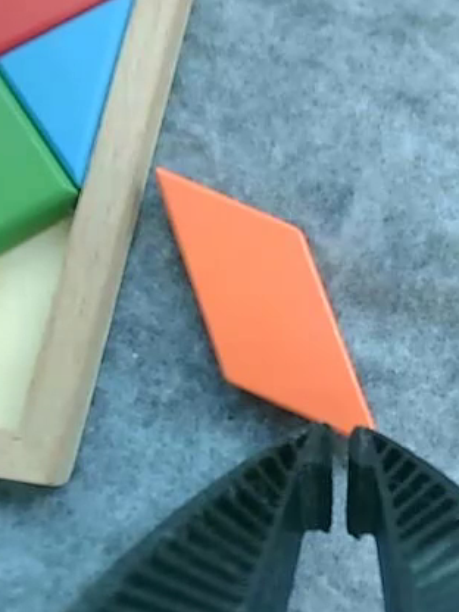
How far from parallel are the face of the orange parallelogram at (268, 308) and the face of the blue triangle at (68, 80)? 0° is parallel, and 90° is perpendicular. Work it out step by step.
Normal (right, down, forward): x=-0.13, y=-0.14, z=-0.98
Other normal: x=-0.12, y=-0.22, z=-0.97
Result: 5 degrees.

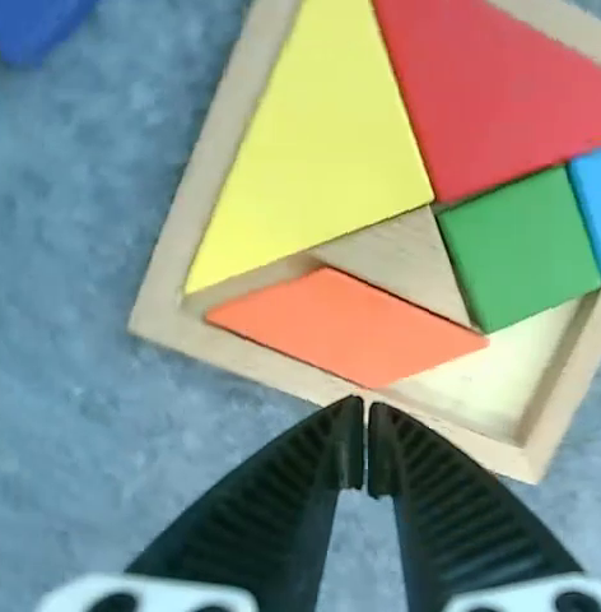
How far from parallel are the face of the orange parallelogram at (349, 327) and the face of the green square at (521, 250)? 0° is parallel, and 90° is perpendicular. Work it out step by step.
Normal (right, down, forward): x=-0.07, y=0.20, z=-0.98
Other normal: x=-0.05, y=0.18, z=-0.98
Result: 2 degrees.

